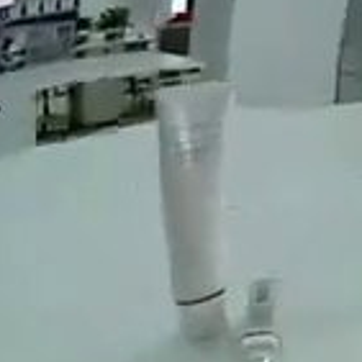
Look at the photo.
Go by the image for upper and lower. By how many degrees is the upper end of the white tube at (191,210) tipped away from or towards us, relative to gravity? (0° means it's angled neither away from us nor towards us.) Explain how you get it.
Ends: upper (193,84); lower (202,336)
Axis, lower to upper (right, down, forward): (-0.06, -0.96, -0.26)
Up: (-0.06, -0.95, -0.30)
Result: Away by 2 degrees.
